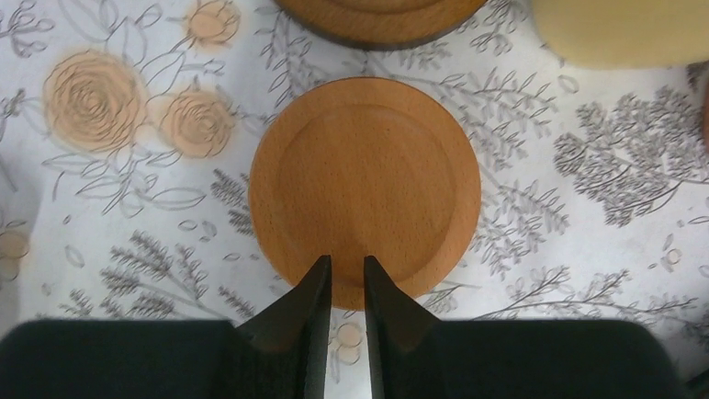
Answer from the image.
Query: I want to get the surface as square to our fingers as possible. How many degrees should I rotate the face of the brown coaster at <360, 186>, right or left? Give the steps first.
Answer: Normal (right, down, forward): x=0.02, y=0.05, z=-1.00
Fingers: x=0.00, y=-0.75, z=0.66
Result: turn it 2 degrees left
